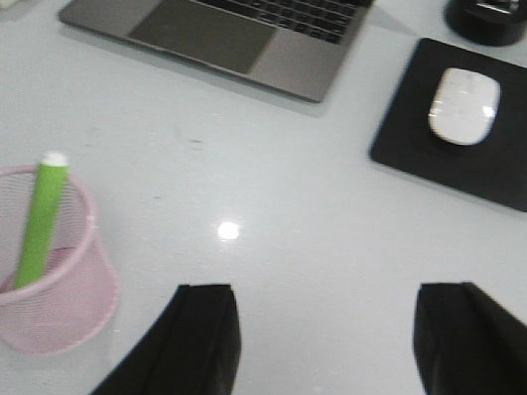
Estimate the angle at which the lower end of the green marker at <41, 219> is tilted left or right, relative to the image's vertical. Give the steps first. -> Ends: lower <26, 289>; upper <56, 152>
Result: 12° left
